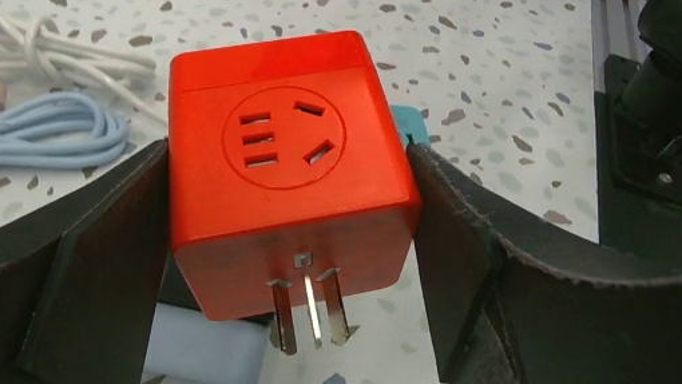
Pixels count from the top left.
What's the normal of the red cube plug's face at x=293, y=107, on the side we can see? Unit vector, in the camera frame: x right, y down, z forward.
x=0.02, y=-0.46, z=-0.89

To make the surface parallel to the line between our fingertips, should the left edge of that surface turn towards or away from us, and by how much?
Turn it towards us by 1 deg

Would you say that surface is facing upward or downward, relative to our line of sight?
Upward

